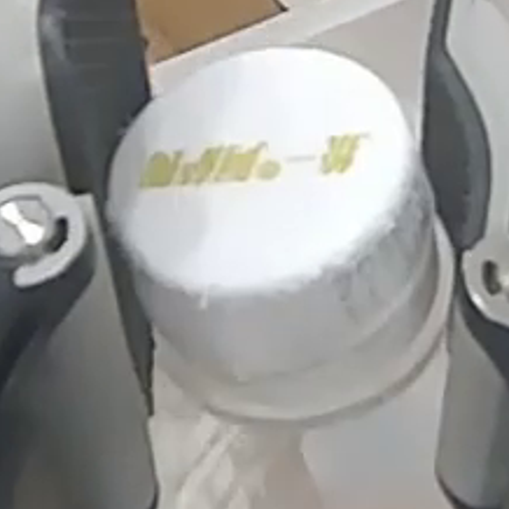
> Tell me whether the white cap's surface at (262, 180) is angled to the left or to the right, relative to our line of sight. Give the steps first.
Normal (right, down, forward): x=-0.16, y=-0.51, z=-0.85
Result: To the left
